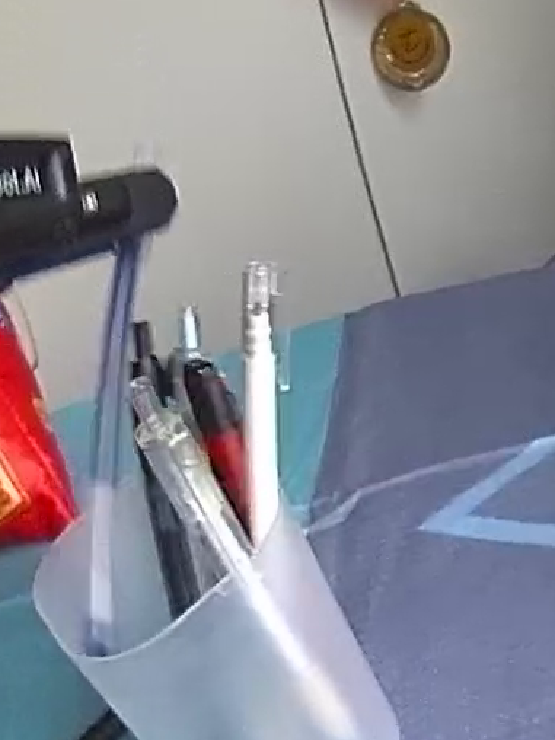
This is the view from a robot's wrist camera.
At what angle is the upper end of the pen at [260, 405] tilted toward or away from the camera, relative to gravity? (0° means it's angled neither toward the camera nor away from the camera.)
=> Away by 1°
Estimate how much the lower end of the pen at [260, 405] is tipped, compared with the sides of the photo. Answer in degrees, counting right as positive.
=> 1
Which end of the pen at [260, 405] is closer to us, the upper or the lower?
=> Upper
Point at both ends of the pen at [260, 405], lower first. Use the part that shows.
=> [267, 547] and [261, 263]
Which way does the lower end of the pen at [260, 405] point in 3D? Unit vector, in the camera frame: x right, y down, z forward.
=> [0.03, 0.93, 0.36]
